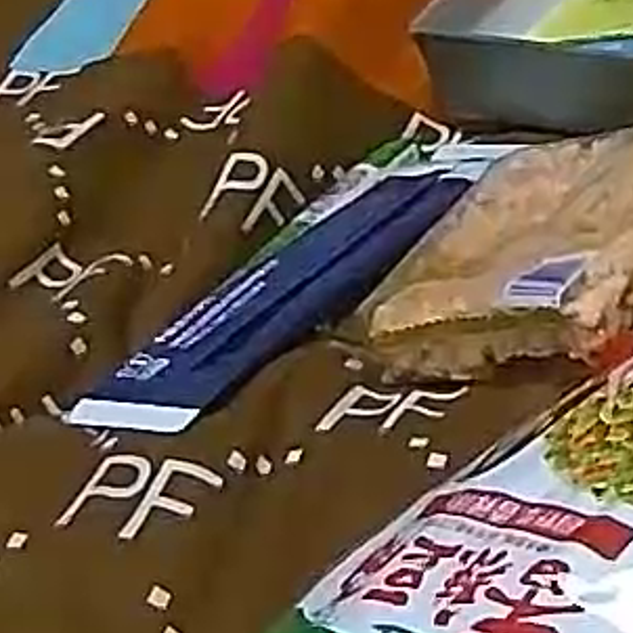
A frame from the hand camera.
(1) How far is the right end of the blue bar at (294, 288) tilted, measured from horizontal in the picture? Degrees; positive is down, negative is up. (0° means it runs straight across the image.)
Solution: -36
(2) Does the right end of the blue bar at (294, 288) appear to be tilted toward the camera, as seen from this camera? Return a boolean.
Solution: false
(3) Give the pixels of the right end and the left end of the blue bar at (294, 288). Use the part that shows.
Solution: (509, 137) and (88, 447)
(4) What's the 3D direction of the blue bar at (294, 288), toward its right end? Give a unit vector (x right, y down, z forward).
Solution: (0.64, -0.46, 0.61)
